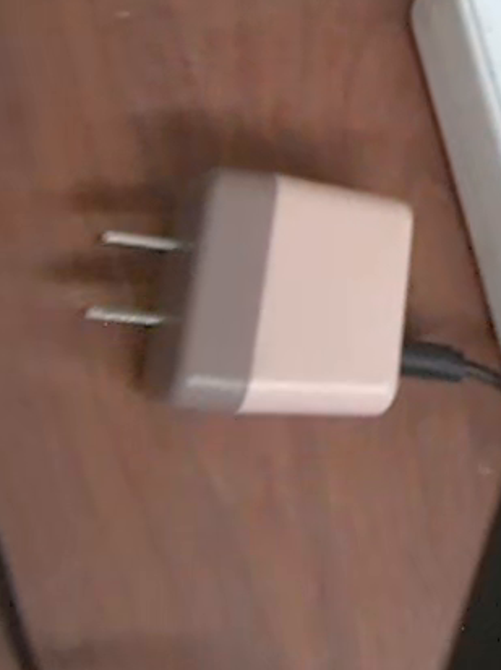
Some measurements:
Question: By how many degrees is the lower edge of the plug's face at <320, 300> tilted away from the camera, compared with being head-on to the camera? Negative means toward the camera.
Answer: 1

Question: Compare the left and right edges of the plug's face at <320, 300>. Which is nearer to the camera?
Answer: the left edge

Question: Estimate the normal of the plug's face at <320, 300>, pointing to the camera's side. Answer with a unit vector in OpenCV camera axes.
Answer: [0.39, 0.04, -0.92]

